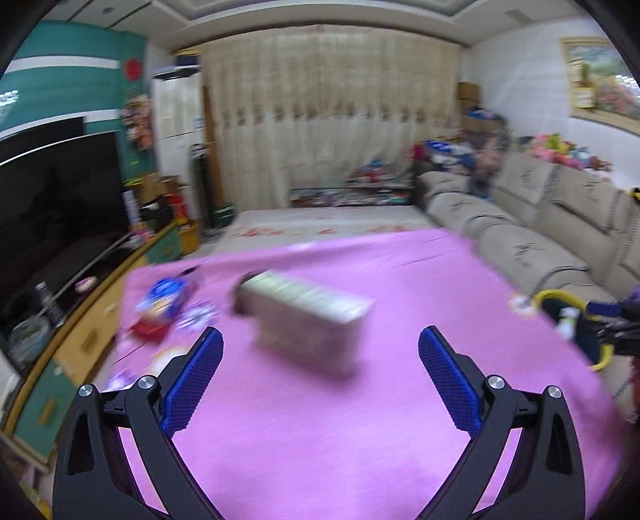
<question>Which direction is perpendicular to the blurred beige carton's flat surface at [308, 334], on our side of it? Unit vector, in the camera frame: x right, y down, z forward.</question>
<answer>[-0.48, 0.35, -0.81]</answer>
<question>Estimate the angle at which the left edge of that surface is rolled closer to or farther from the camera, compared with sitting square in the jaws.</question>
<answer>29 deg farther from the camera</answer>
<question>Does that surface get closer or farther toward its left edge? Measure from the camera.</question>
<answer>farther</answer>
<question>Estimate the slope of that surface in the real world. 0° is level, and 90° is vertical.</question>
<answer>83 deg</answer>
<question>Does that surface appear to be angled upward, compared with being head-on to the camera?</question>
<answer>no</answer>
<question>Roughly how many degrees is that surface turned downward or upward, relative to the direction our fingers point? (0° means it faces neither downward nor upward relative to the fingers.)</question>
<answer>10 deg downward</answer>
